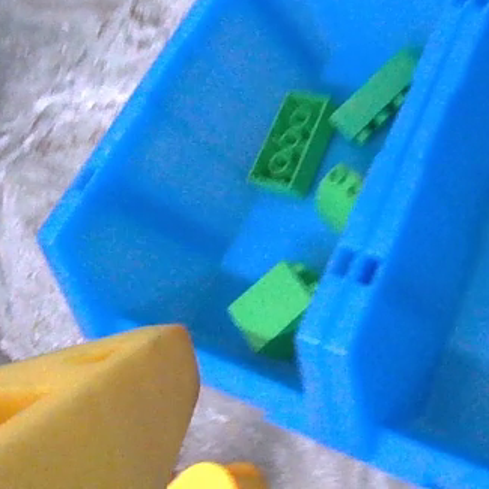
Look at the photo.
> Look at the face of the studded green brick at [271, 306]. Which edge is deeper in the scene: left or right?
The left edge.
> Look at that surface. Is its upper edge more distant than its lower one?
Yes.
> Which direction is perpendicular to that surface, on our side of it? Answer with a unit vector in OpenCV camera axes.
[-0.49, -0.36, -0.79]
